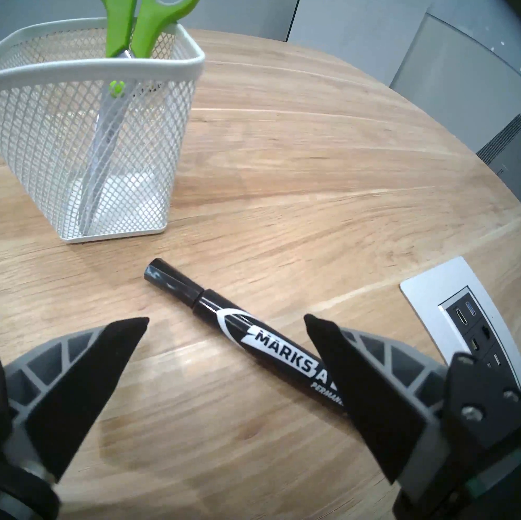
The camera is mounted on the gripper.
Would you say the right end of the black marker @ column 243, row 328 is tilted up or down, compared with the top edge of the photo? down
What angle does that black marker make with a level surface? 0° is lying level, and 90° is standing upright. 4°
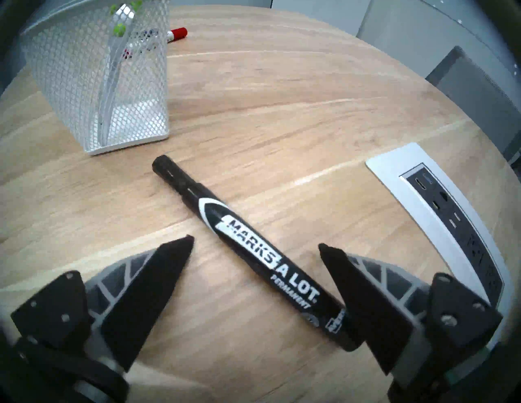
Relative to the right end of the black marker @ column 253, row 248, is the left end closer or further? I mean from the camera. further
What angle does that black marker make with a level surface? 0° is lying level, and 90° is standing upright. 4°
